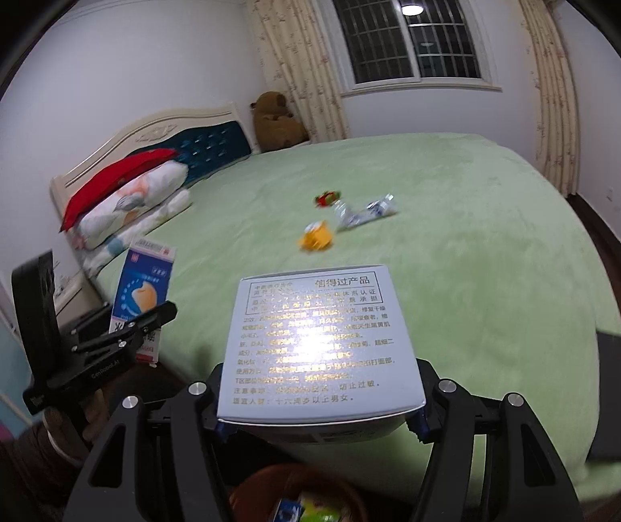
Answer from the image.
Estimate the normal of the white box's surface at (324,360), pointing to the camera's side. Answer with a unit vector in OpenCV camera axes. (-0.13, -0.74, -0.67)
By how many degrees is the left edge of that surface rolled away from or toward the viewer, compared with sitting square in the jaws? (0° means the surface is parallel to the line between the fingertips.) 6° away
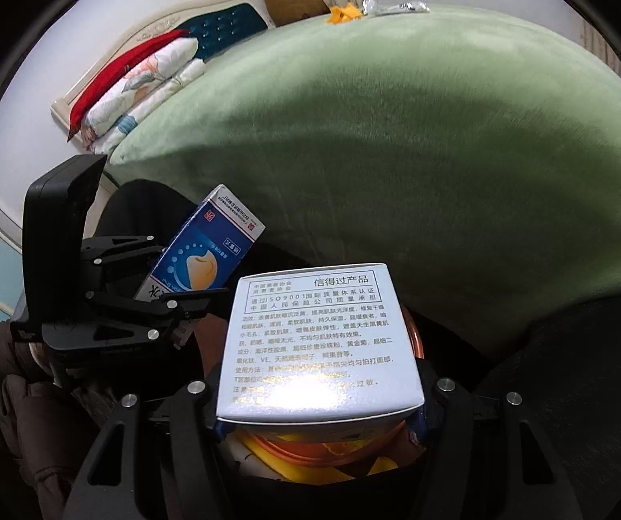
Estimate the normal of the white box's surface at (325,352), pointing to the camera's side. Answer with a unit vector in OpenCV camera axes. (-0.09, -0.63, -0.77)
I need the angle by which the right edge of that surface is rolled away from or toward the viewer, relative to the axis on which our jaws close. 3° toward
